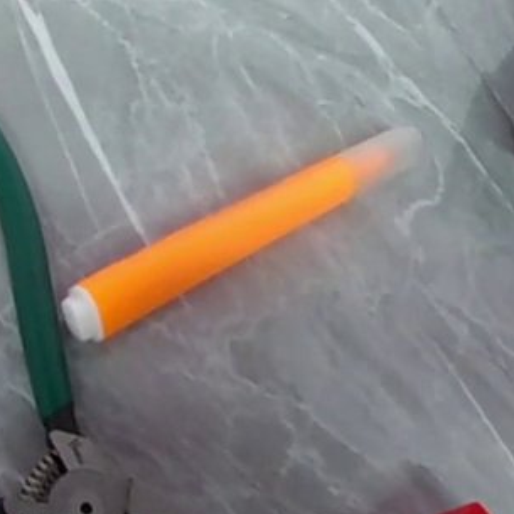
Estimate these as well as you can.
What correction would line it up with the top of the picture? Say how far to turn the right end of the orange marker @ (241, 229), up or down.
Turn it down by 29 degrees.
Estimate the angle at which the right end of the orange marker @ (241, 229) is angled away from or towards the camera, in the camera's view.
Away from the camera by 35 degrees.
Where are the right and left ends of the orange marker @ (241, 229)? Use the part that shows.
(420, 137) and (68, 329)
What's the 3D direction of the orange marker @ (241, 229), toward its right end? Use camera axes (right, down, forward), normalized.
[0.73, -0.42, 0.54]
